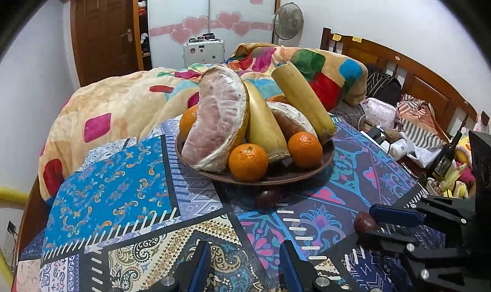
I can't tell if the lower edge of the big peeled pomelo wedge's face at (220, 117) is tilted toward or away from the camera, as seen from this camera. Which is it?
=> toward
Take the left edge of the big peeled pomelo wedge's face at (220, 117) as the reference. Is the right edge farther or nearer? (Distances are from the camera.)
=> nearer
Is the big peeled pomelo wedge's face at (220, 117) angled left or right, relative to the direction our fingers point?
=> left
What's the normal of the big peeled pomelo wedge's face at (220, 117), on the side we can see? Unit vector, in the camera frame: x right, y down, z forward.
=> x=-0.19, y=-0.28, z=-0.94
